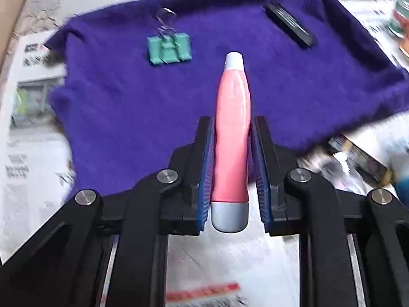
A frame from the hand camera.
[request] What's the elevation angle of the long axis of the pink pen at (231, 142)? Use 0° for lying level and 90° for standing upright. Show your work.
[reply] Ends: upper (235, 52); lower (228, 232)
Axis, lower to upper (right, down, forward): [0.07, -0.98, 0.16]
Up: [0.02, -0.32, -0.95]
Result: 10°.
